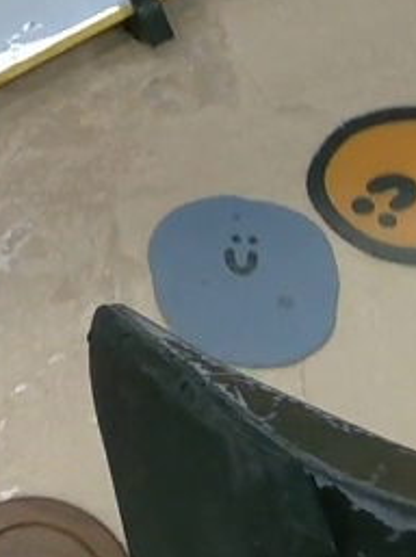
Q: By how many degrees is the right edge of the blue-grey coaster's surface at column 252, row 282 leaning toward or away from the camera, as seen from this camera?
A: Away by 4 degrees.
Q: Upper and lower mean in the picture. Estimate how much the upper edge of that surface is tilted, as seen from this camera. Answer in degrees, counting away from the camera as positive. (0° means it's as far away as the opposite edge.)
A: 21
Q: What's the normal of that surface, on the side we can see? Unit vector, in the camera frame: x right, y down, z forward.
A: x=0.02, y=-0.36, z=-0.93
